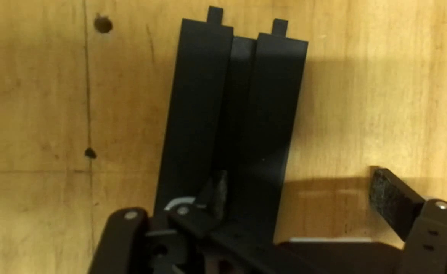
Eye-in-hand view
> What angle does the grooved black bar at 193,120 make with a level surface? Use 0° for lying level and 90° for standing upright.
1°
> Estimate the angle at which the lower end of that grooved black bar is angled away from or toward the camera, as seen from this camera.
1° away
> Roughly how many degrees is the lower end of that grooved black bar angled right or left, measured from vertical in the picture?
11° left
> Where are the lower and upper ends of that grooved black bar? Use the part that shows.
175,216 and 211,22
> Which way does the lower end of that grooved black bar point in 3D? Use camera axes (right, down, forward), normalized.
[-0.19, 0.98, 0.05]
